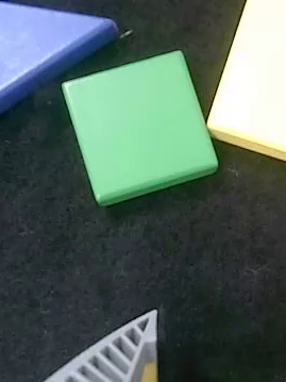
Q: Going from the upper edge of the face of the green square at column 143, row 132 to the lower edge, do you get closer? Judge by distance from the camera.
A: yes
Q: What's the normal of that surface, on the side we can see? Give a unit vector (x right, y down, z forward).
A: (-0.01, -0.22, -0.97)
